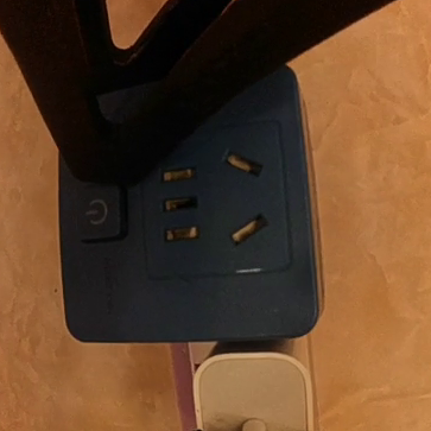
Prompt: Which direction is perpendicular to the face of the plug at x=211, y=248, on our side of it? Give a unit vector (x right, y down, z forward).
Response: x=-0.26, y=-0.07, z=-0.96

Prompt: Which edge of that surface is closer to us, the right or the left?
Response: The right edge

